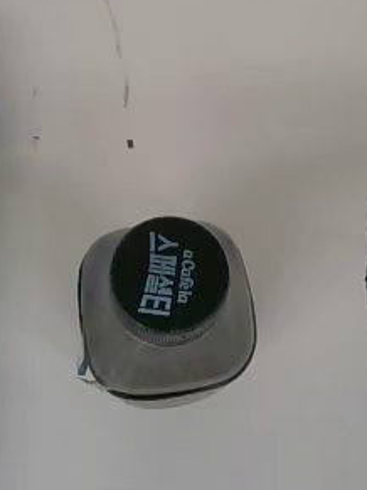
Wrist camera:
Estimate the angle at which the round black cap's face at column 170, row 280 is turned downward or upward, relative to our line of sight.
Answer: Upward by 12 degrees
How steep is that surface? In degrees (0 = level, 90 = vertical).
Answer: 1 degree
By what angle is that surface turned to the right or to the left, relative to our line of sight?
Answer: To the right by 1 degree
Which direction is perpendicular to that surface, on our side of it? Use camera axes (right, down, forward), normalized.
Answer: x=0.03, y=-0.26, z=-0.96
